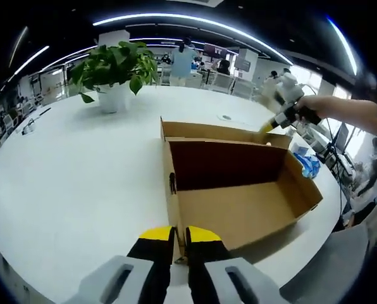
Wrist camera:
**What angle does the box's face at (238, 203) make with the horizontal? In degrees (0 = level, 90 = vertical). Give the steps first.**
Normal (right, down, forward): (0.16, -0.76, -0.63)
Up: (0.16, -0.77, -0.61)
Result: 1 deg

